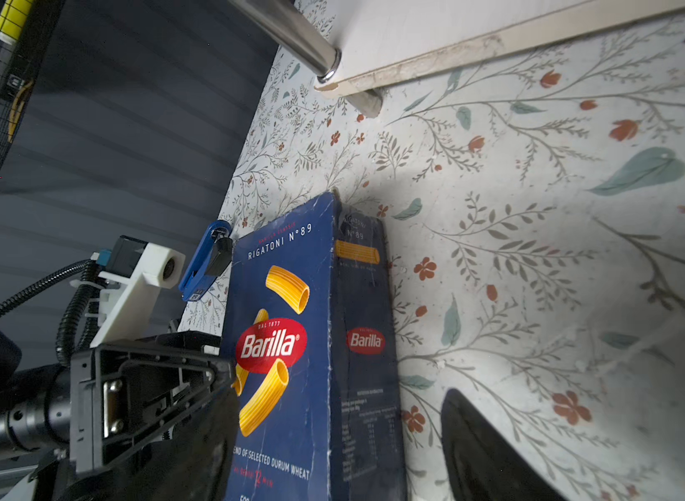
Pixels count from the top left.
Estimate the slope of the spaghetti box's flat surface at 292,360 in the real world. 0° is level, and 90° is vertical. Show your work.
Normal (right, down, forward): x=-0.68, y=-0.27, z=-0.68
Up: x=-0.69, y=-0.25, z=-0.68
Result: 1 degree
